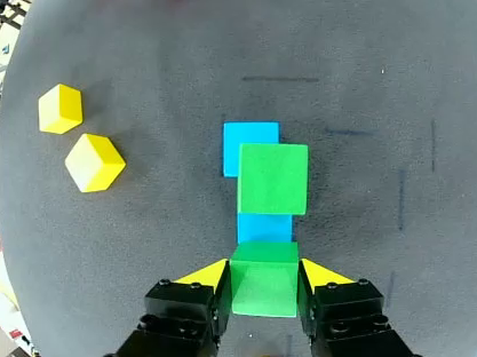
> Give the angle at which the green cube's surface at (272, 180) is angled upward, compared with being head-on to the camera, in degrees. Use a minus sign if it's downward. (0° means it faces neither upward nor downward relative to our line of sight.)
-5
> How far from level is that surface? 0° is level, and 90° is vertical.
1 deg
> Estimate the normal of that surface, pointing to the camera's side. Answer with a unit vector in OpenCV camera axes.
[-0.11, 0.07, -0.99]
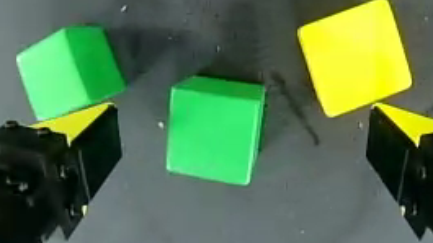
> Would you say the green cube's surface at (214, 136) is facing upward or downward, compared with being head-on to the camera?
down
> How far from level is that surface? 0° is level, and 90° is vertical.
1 deg
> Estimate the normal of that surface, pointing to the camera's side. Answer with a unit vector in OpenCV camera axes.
[-0.21, 0.28, -0.94]
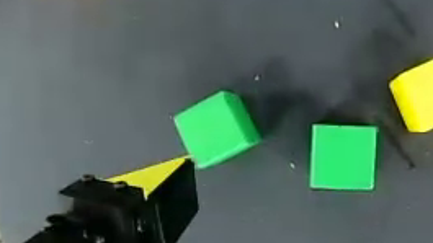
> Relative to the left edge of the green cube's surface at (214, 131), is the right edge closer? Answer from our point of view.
yes
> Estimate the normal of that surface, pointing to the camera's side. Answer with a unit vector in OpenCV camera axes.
[-0.34, 0.01, -0.94]
